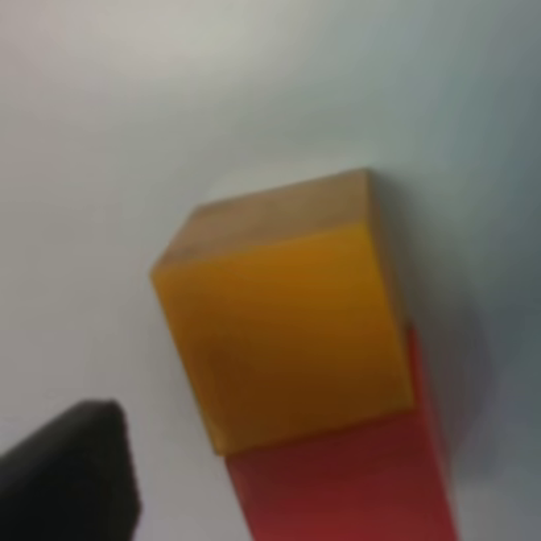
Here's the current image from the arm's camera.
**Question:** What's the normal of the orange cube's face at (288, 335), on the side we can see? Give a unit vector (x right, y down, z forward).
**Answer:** (-0.07, 0.33, -0.94)

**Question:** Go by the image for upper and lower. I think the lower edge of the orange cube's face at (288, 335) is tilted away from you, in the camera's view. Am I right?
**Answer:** yes

